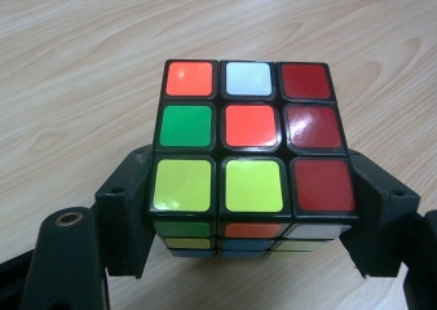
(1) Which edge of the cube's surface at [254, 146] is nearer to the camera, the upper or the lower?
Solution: Lower
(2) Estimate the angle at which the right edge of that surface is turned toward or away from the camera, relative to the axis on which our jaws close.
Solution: Away by 1 deg
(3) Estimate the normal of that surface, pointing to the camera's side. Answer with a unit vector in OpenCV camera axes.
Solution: (0.03, -0.44, -0.90)
